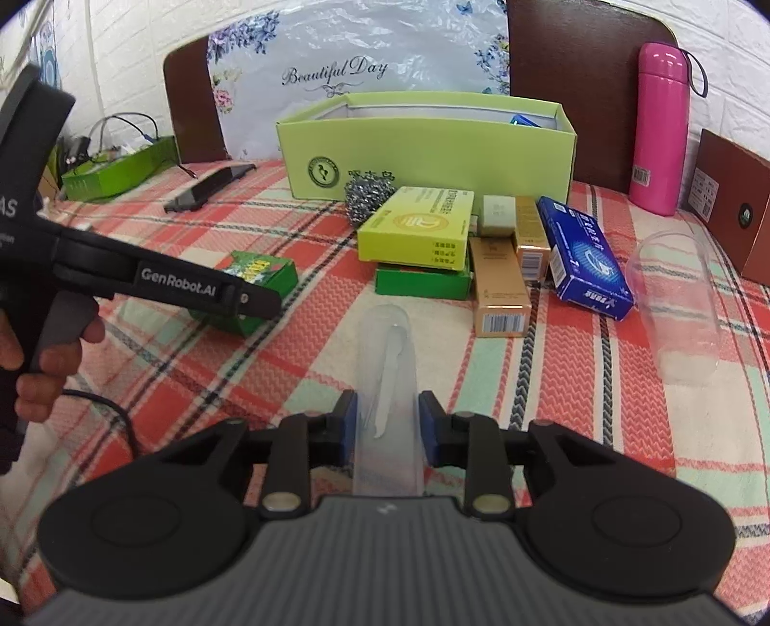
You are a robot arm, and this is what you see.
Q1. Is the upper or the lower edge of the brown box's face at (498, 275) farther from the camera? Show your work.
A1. Normal (right, down, forward): (-0.10, -0.77, -0.64)
Result: upper

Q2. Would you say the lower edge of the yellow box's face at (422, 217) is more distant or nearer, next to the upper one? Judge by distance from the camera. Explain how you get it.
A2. Normal (right, down, forward): (-0.03, -0.83, -0.56)
Result: nearer

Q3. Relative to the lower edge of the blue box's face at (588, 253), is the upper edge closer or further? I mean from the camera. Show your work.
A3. Normal (right, down, forward): (0.20, -0.65, -0.73)
Result: further

